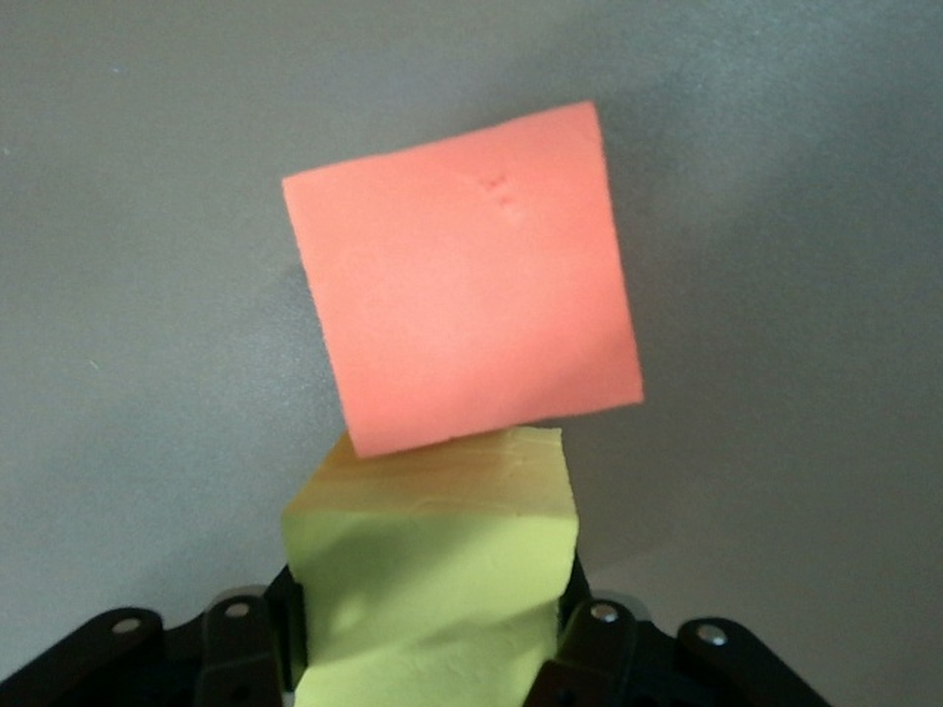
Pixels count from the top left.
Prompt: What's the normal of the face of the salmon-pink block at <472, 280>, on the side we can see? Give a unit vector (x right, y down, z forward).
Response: [-0.09, 0.19, -0.98]

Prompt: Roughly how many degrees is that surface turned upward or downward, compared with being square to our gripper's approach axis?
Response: downward by 7 degrees

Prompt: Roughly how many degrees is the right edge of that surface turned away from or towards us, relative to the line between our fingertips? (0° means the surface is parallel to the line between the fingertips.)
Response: towards us by 5 degrees

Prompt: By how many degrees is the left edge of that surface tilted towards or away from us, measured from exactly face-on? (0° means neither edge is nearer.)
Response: away from us by 5 degrees

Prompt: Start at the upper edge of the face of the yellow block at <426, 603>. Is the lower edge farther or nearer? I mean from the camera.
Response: farther

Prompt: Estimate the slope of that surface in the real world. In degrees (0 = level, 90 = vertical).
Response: 1 degree

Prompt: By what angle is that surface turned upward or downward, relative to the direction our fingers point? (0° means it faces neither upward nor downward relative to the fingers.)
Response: downward by 7 degrees

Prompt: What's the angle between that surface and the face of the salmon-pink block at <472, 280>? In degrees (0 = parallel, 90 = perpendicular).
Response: 1 degree

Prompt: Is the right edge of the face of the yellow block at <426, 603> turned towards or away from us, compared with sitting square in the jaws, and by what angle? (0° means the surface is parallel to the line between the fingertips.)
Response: towards us by 3 degrees

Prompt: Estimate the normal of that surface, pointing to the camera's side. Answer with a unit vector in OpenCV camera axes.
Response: [-0.07, 0.20, -0.98]

